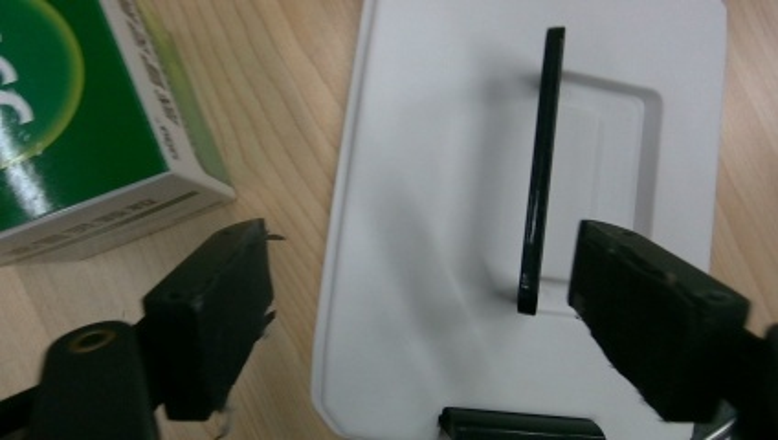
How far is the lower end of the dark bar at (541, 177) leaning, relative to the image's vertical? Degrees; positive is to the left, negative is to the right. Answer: 6
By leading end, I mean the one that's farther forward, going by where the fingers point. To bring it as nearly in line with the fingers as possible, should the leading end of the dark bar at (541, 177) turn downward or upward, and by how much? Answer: turn it 64° down
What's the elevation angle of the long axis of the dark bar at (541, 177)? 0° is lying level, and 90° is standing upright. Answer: 4°
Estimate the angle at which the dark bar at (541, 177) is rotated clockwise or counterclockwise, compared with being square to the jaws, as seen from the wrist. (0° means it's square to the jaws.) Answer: 10° CW
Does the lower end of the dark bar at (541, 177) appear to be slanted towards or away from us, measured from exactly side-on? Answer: towards
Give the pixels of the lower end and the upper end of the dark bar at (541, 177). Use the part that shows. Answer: (526, 314) and (556, 28)
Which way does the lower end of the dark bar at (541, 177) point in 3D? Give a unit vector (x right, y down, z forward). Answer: x=-0.16, y=0.98, z=-0.15
